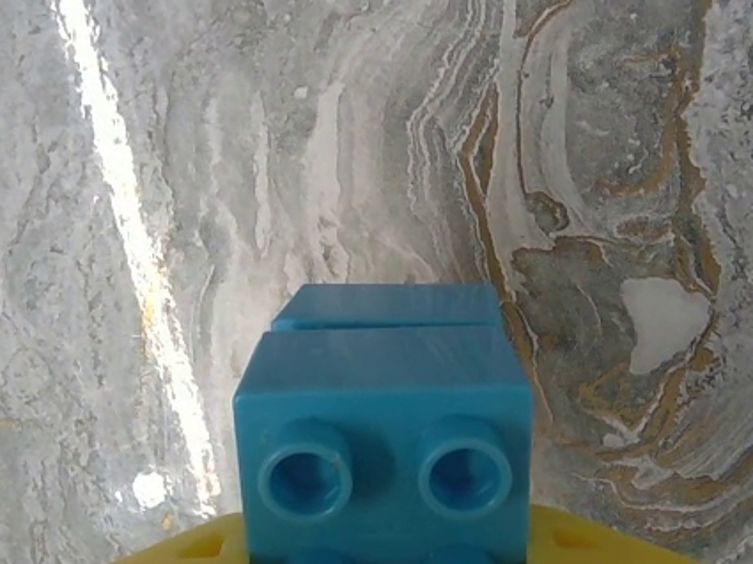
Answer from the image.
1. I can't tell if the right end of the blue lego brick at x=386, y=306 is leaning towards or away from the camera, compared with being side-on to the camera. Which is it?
Towards the camera
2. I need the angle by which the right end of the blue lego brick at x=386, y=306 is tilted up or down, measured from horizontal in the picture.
1 deg down
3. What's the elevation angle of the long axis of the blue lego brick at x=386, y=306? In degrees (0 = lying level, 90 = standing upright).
4 deg
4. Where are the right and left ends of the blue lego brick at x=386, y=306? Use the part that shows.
x=500, y=307 and x=273, y=304
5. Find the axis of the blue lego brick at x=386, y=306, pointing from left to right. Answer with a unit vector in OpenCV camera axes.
x=0.98, y=0.00, z=-0.19
